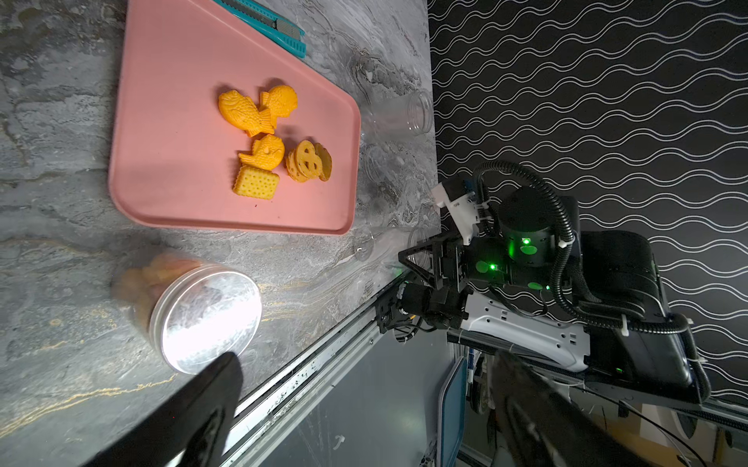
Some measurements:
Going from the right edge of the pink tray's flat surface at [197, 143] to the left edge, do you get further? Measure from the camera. No
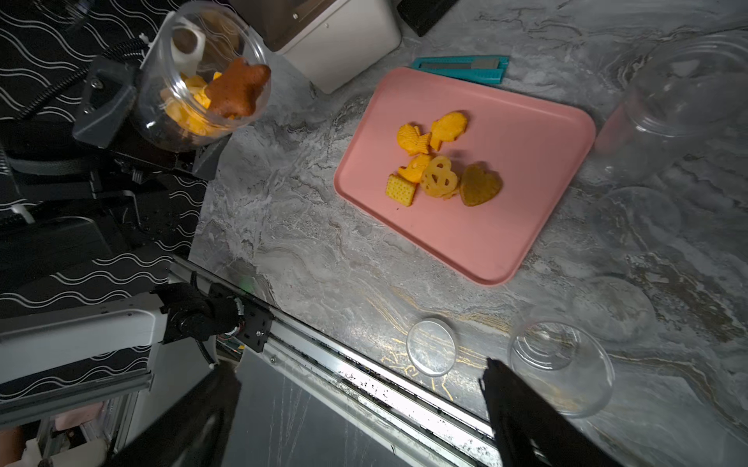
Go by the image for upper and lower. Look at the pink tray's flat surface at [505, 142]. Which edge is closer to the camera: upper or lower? Lower
